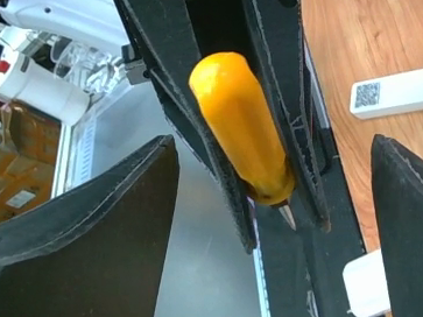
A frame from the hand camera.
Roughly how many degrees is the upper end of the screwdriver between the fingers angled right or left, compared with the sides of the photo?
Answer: 25° left
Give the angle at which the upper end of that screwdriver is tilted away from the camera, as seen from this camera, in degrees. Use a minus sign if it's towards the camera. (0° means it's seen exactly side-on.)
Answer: -62
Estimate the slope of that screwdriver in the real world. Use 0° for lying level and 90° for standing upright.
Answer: 60°
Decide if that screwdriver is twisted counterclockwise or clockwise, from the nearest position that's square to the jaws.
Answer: counterclockwise
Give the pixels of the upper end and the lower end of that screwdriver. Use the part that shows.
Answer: (212, 54) and (292, 229)
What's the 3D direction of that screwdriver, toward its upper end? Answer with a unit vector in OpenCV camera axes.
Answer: (-0.28, -0.45, -0.85)
